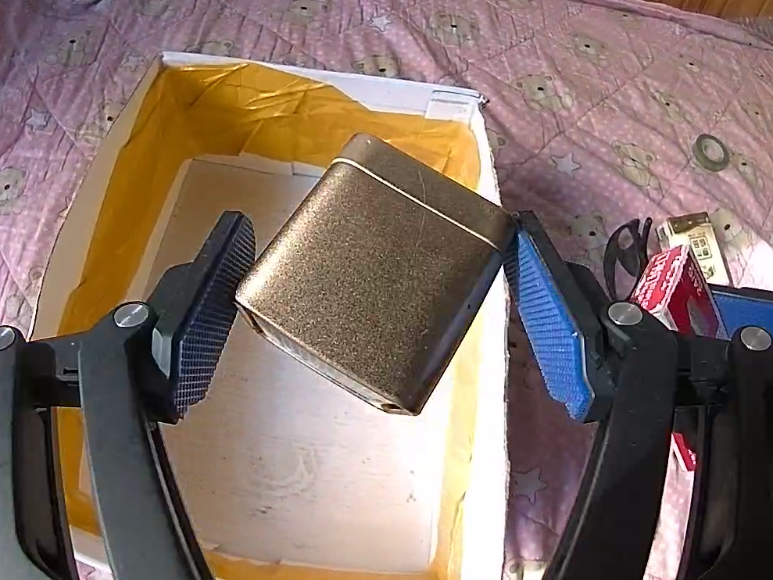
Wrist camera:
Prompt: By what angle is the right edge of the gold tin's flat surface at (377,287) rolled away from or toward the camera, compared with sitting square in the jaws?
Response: 6 degrees away

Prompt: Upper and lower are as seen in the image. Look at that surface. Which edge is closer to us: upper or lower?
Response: lower

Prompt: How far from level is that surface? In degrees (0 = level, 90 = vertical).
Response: 10 degrees

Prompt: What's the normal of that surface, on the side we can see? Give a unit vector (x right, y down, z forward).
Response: (0.14, -0.21, -0.97)

